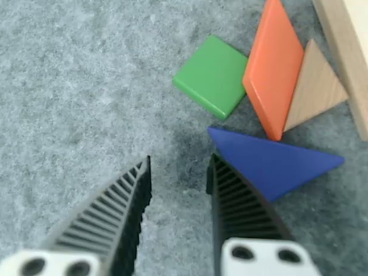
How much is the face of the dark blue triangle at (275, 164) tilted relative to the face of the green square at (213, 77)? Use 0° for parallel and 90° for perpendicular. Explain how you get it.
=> Normal (right, down, forward): x=-0.18, y=-0.10, z=-0.98
Other normal: x=-0.11, y=-0.16, z=-0.98
Result: 5°
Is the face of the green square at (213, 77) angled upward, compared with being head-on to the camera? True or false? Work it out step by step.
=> Normal (right, down, forward): x=-0.11, y=-0.16, z=-0.98
Result: true
